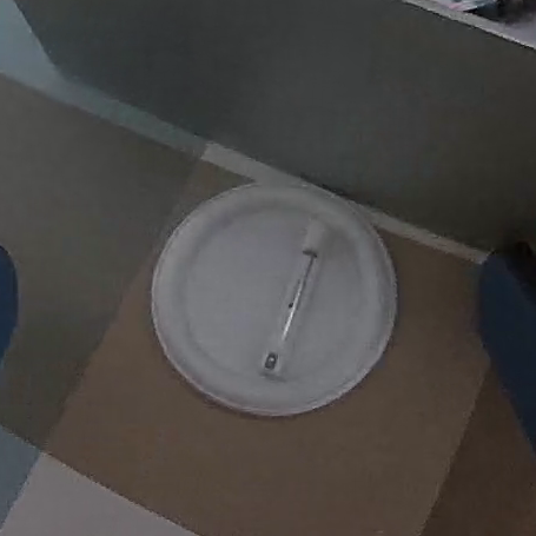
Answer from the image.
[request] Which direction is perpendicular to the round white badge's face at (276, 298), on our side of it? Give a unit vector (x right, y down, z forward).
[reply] [-0.08, -0.26, -0.96]
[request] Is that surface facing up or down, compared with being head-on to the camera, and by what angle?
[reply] 13° up.
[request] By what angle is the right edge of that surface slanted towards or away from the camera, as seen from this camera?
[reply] 4° towards.
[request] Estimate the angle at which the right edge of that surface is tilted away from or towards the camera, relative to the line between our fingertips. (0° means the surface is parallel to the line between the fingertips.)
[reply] 6° towards.
